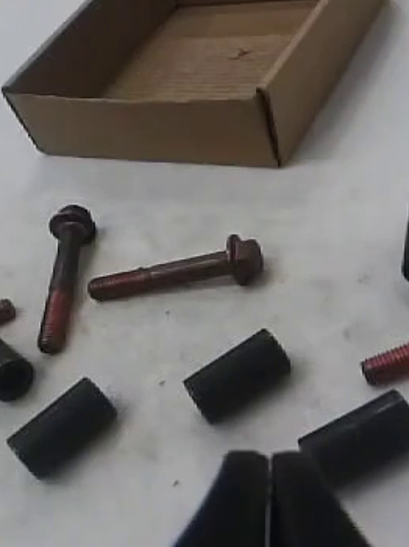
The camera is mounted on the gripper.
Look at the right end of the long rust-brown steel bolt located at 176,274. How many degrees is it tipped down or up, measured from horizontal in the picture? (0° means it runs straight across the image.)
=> up by 12 degrees
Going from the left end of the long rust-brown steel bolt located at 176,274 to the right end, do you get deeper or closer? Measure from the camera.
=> closer
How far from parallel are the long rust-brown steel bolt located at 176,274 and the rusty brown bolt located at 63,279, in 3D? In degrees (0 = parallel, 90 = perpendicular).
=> 84 degrees
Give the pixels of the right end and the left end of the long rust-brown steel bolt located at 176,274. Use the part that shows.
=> 262,255 and 88,293
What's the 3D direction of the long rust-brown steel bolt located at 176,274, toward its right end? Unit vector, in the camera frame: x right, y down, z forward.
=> [0.90, -0.20, -0.39]
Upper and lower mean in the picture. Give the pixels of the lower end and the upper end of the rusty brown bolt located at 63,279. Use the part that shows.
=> 49,354 and 77,205
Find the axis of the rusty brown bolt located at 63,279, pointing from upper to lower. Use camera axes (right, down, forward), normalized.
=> [-0.02, 0.73, -0.68]
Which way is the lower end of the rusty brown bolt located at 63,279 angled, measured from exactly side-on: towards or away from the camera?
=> towards
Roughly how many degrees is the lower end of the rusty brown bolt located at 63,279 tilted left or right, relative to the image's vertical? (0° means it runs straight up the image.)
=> left by 11 degrees
